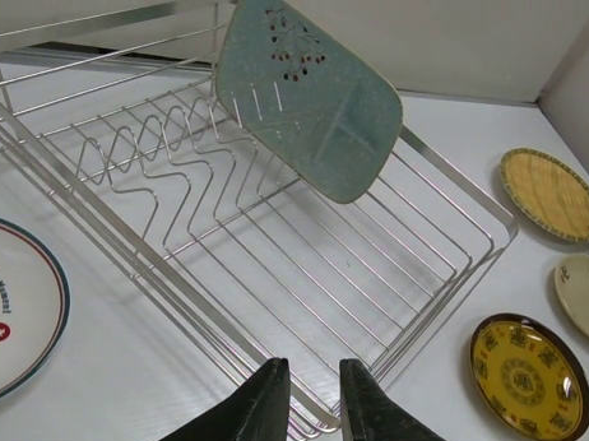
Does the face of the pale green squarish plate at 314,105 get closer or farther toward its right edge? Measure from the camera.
Closer.

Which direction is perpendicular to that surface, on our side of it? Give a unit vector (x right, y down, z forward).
x=-0.56, y=0.23, z=-0.80

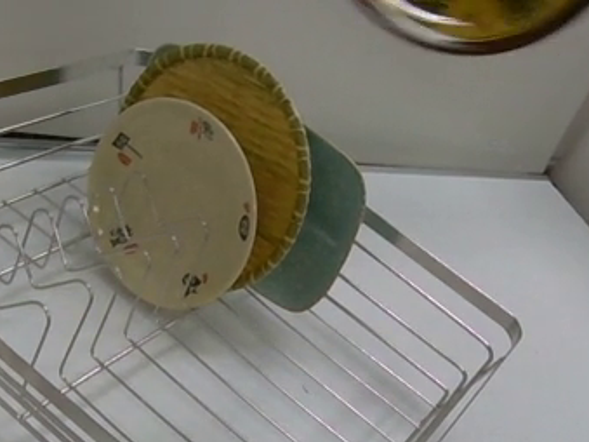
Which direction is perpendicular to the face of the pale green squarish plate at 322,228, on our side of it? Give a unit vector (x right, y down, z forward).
x=-0.43, y=0.15, z=-0.89

